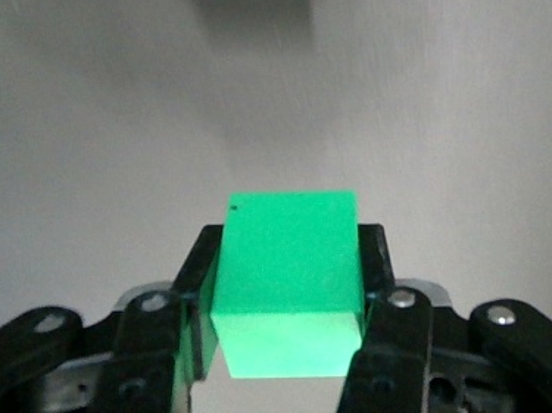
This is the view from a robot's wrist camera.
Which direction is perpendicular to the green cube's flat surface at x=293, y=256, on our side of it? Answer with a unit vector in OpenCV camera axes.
x=-0.09, y=-0.65, z=-0.76
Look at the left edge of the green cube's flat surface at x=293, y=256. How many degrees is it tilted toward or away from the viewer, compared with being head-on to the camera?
Away by 5°
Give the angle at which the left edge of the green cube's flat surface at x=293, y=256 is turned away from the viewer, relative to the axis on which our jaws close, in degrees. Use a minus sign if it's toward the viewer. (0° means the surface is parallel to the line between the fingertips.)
0
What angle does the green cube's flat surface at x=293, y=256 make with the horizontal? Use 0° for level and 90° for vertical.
88°
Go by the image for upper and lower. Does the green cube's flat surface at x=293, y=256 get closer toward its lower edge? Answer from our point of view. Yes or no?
Yes
